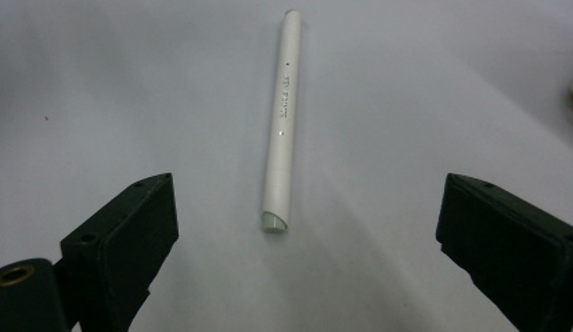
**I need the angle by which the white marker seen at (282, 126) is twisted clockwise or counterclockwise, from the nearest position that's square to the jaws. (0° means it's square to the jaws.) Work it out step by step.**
Ends: upper (292, 10); lower (273, 232)
Axis, lower to upper (right, down, forward): [0.07, -0.90, 0.44]
Fingers: [-0.03, -0.31, 0.95]
Result: Clockwise by 6 degrees.

